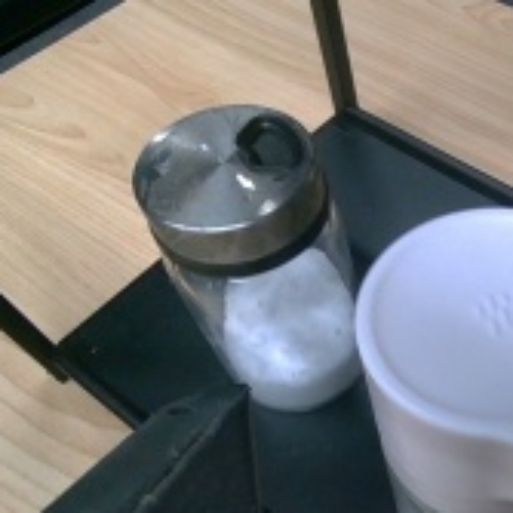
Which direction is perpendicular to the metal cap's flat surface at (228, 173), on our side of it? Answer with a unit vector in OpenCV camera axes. x=-0.24, y=-0.62, z=-0.75
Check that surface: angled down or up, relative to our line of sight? Up
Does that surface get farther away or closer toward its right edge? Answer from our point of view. Closer
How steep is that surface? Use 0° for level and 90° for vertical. 2 deg
